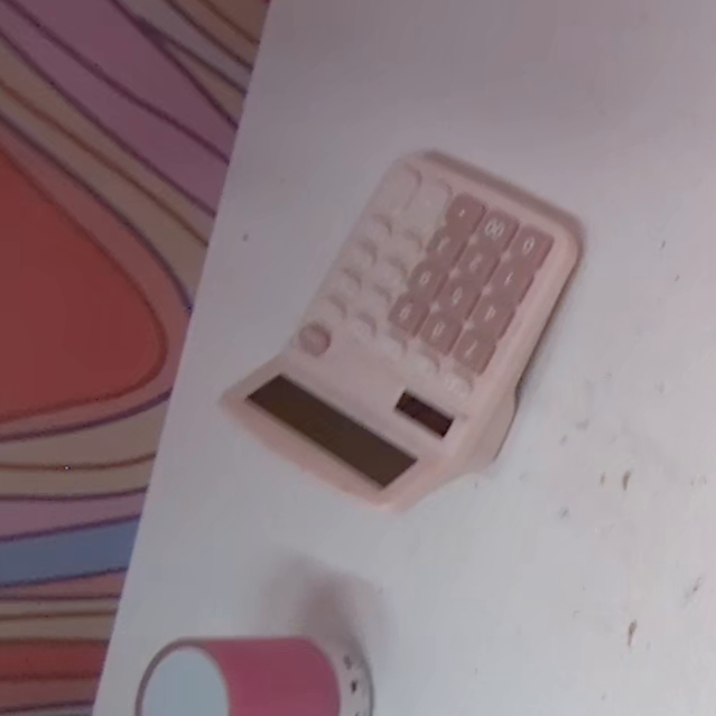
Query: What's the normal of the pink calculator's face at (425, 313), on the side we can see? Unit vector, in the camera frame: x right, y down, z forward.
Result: (-0.73, -0.35, -0.58)
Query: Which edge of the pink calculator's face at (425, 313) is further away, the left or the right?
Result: Left
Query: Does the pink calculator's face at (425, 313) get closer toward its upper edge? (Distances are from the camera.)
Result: No
